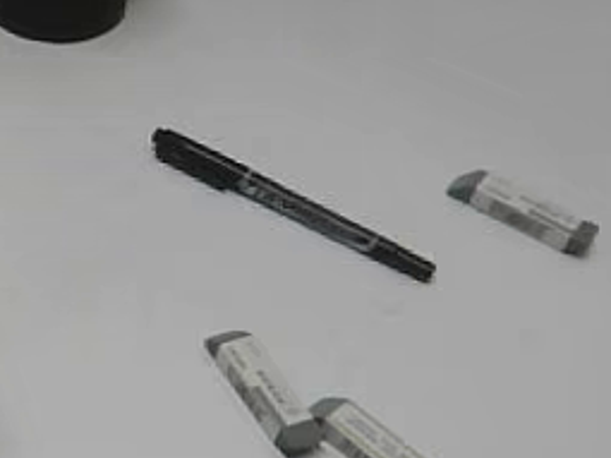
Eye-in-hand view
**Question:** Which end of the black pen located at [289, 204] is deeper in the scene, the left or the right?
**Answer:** left

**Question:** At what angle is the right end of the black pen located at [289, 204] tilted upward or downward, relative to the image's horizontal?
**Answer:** down by 26 deg

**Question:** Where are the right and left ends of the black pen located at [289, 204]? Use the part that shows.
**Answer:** [433, 273] and [152, 137]

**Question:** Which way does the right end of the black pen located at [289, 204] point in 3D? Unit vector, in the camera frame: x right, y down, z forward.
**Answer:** x=0.87, y=0.45, z=-0.17

